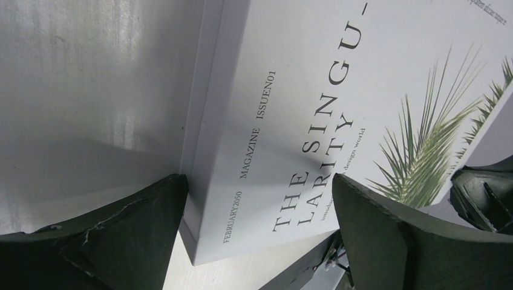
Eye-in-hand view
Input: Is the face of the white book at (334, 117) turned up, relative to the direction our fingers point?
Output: yep
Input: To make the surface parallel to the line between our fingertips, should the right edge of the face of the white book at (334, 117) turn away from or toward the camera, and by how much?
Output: turn it toward the camera by 29°
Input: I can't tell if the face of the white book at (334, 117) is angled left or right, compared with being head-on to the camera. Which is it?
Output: right
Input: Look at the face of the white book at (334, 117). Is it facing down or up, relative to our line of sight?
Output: down
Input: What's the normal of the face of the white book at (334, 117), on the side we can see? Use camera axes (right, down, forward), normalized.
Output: [0.47, 0.44, -0.76]
